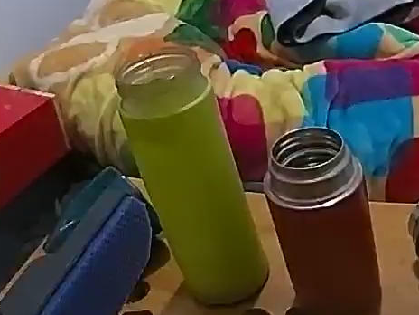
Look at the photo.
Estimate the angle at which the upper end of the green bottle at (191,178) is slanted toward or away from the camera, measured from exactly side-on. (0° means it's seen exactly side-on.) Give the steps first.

Ends: upper (155,53); lower (234,301)
Axis, lower to upper (right, down, forward): x=-0.23, y=-0.83, z=-0.51
Result: 34° toward the camera.

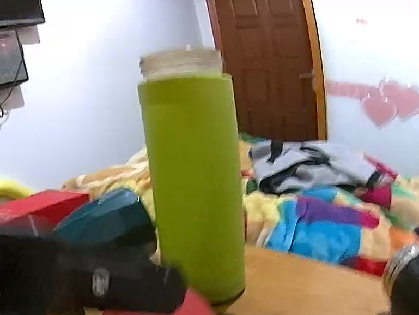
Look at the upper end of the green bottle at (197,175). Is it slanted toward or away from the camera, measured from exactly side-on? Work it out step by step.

Ends: upper (176,50); lower (210,304)
Axis, lower to upper (right, down, forward): x=-0.09, y=-0.99, z=-0.12
Result: Toward the camera.

